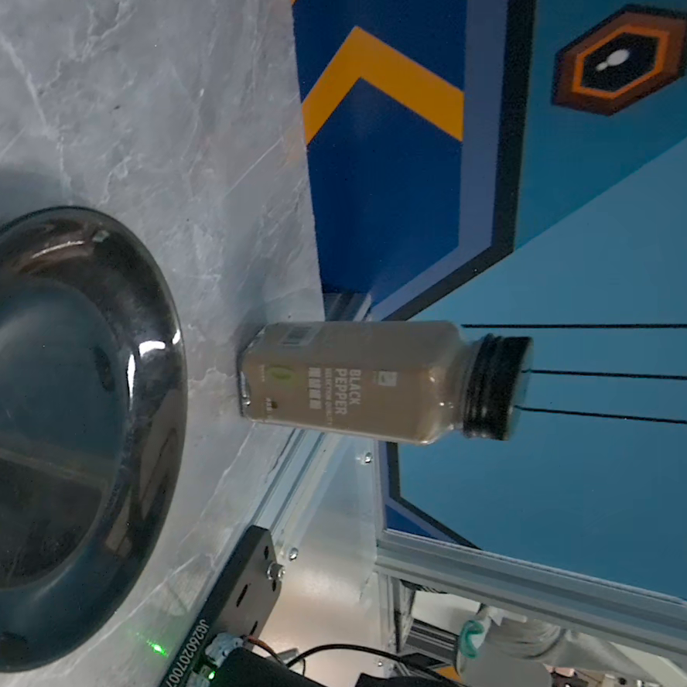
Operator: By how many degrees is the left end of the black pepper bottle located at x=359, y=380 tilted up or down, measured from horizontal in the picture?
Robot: 5 degrees up
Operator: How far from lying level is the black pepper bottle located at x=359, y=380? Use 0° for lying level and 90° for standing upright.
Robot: 87 degrees
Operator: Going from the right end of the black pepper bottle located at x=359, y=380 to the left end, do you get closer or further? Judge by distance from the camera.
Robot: further
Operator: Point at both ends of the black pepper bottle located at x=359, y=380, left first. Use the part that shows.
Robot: x=237, y=369 and x=518, y=394
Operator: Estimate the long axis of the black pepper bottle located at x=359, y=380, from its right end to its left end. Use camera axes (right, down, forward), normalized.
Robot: (-0.97, -0.11, 0.22)
